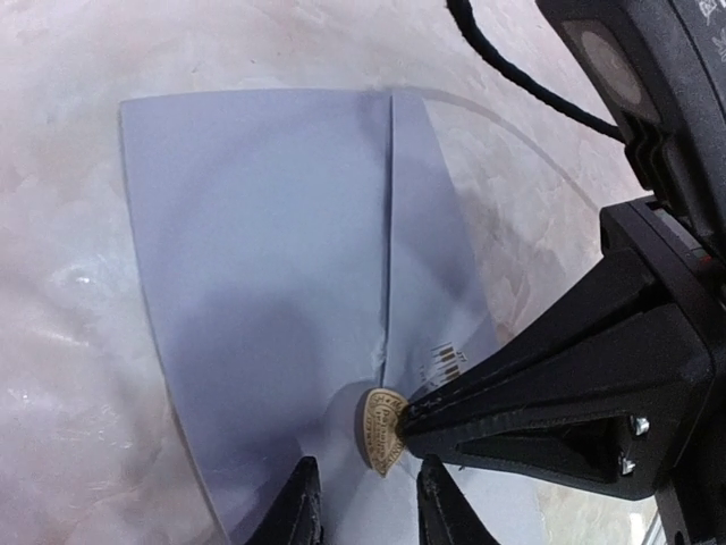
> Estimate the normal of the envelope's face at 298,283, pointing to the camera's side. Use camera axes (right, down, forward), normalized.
(0.47, -0.21, -0.86)
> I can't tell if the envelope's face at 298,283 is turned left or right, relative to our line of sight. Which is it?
Right
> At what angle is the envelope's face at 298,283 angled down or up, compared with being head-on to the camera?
12° up
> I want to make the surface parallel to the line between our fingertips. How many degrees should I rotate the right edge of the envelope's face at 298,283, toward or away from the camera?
Turn it 29° toward the camera
